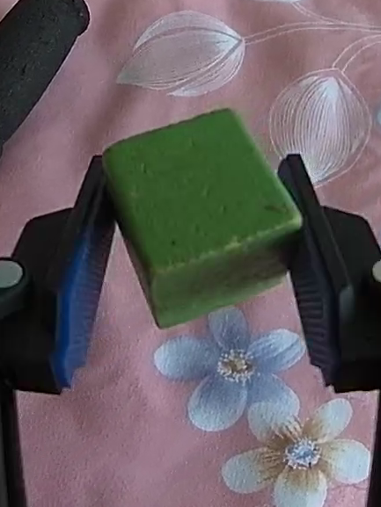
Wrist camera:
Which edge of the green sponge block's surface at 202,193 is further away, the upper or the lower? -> upper
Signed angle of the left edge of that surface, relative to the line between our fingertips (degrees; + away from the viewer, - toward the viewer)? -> 2
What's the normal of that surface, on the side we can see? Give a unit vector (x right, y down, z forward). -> x=-0.04, y=-0.39, z=-0.92
